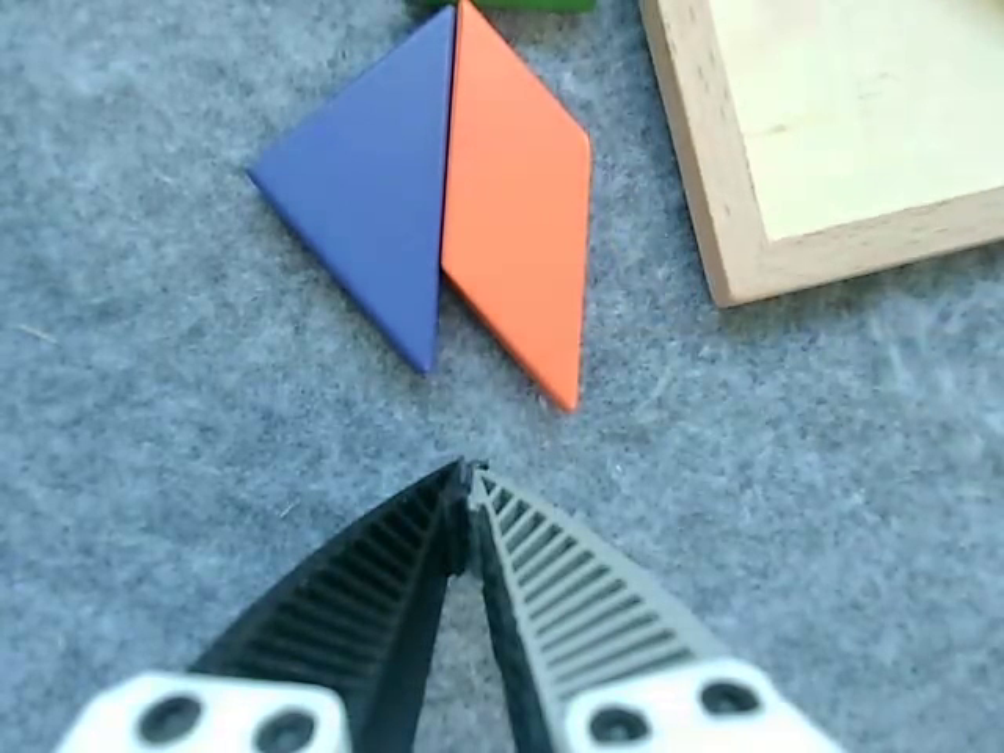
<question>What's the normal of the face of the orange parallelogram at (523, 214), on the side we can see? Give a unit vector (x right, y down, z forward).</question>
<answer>[0.09, -0.04, -0.99]</answer>
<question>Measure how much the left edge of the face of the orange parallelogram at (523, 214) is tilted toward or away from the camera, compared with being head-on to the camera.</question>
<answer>7° toward the camera</answer>
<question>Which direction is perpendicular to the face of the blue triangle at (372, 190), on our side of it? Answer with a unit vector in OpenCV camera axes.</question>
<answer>[0.08, -0.04, -1.00]</answer>
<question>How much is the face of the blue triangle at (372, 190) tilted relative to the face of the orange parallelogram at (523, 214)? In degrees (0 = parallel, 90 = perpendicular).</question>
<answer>1°</answer>
